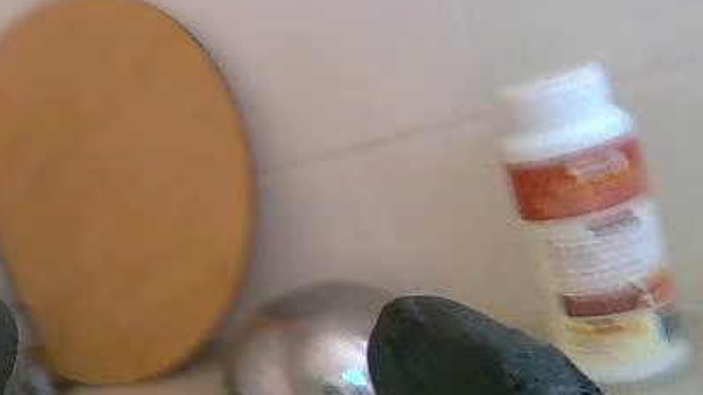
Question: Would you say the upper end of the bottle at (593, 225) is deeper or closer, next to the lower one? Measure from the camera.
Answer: Closer.

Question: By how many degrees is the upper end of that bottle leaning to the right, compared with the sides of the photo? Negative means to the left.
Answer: -12

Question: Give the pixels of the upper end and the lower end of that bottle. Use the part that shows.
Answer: (560, 72) and (628, 382)

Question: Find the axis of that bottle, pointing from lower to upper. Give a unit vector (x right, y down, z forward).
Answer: [-0.25, -0.96, -0.12]

